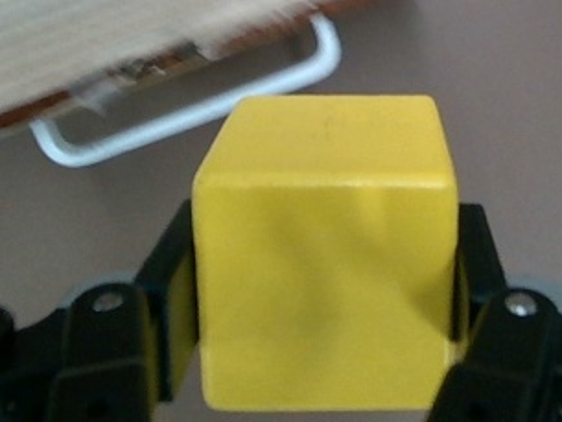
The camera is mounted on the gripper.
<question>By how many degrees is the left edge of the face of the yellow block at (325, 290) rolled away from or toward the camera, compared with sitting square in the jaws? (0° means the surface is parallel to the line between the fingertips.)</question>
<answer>0 degrees</answer>
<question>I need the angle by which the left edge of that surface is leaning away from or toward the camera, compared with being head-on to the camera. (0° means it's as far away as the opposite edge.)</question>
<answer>away by 4 degrees</answer>
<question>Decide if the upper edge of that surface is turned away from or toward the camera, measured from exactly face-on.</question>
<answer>toward</answer>
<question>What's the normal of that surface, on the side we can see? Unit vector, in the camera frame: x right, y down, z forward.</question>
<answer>[-0.12, 0.41, -0.90]</answer>
